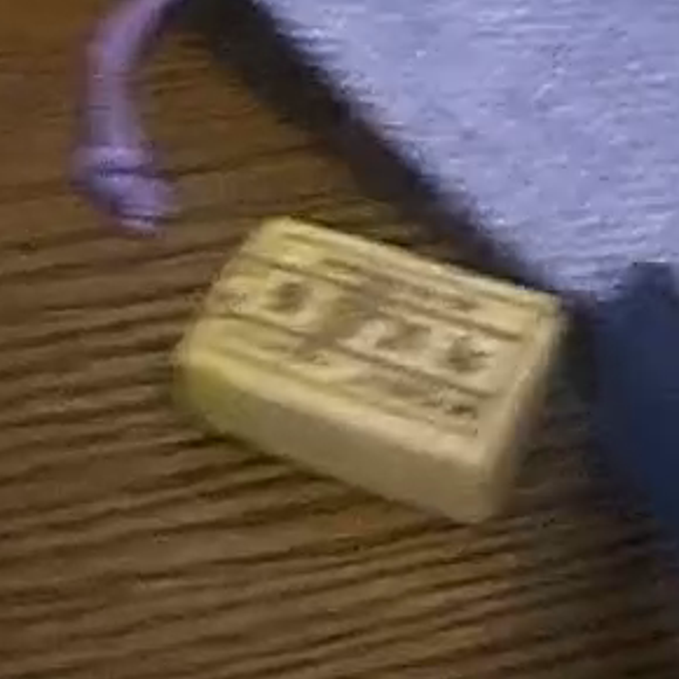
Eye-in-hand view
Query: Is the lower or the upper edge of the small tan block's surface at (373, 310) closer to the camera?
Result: Lower.
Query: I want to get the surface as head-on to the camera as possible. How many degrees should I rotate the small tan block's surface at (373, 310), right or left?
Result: 0 degrees.
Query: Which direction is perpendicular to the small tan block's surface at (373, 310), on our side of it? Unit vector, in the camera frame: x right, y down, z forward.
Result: x=-0.02, y=-0.61, z=-0.79
